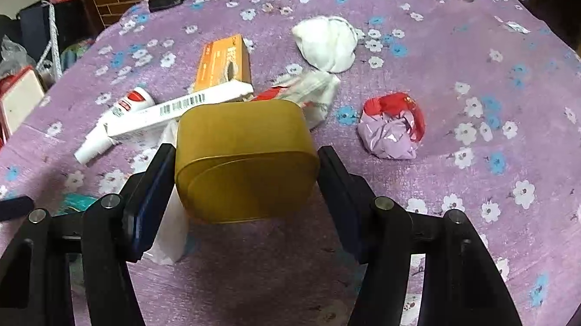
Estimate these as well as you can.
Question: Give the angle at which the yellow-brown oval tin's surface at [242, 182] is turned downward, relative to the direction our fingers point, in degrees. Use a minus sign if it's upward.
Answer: 13

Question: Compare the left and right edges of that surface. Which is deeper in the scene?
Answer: right

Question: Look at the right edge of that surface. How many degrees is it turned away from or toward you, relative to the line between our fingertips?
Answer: away by 7 deg

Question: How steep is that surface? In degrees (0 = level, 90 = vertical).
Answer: 82 deg

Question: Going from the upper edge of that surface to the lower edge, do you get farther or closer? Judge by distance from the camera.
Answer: farther

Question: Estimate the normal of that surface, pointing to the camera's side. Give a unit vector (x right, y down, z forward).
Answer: (0.26, 0.71, -0.65)

